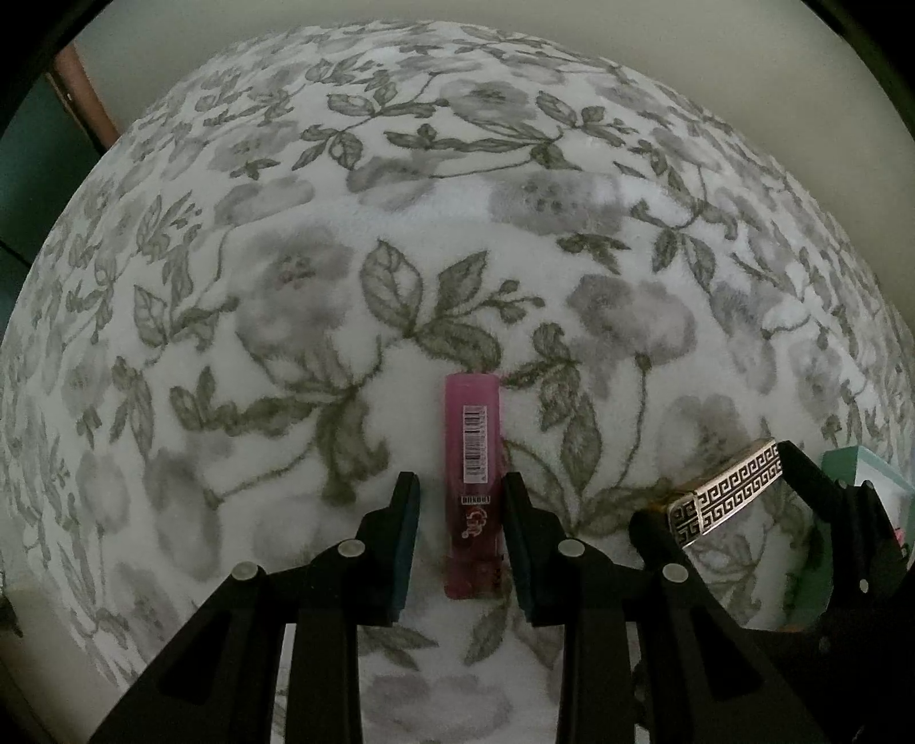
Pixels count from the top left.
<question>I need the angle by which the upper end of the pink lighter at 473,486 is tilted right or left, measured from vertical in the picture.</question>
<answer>left by 2°</answer>
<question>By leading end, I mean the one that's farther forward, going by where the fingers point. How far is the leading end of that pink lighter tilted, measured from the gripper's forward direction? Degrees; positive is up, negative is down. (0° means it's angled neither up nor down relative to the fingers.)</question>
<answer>65</answer>
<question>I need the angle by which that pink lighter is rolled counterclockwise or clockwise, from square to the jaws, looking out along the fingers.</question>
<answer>counterclockwise by 2°</answer>
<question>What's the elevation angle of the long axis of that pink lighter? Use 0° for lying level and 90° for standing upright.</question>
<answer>3°</answer>
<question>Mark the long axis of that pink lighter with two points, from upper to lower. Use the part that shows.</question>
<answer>470,373 and 476,598</answer>
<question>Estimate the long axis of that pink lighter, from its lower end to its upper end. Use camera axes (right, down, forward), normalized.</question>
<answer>x=-0.03, y=-0.97, z=0.23</answer>
